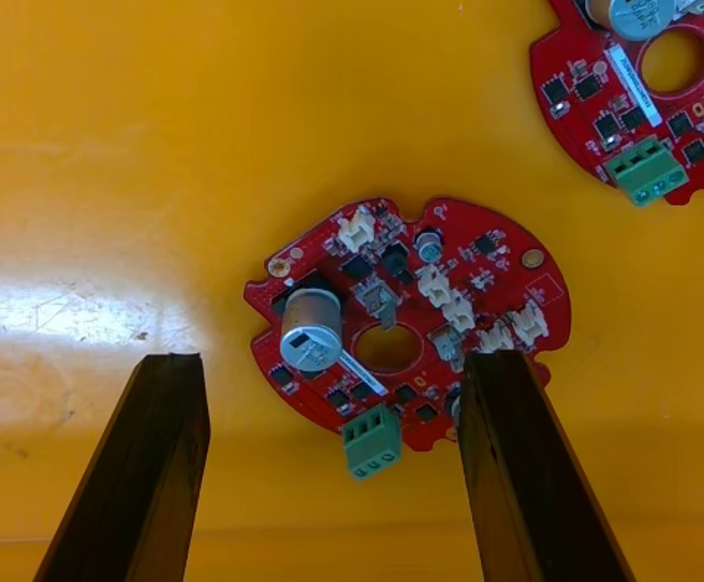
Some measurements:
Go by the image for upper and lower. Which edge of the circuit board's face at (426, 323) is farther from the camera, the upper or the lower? The lower edge.
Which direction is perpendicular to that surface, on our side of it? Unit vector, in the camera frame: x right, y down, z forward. x=0.03, y=0.64, z=-0.76
